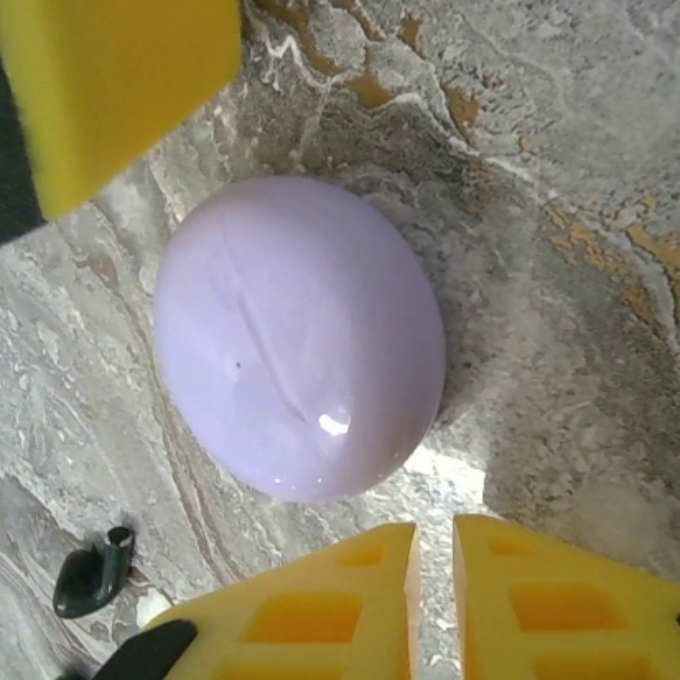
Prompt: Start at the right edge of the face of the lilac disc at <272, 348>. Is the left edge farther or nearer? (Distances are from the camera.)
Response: farther

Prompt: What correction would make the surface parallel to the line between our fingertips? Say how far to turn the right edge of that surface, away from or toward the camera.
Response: turn it away from the camera by 25°

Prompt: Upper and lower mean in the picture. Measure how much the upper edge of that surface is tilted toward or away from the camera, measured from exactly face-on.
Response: toward by 12°

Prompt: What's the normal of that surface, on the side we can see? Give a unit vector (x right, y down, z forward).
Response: x=-0.55, y=0.15, z=-0.82

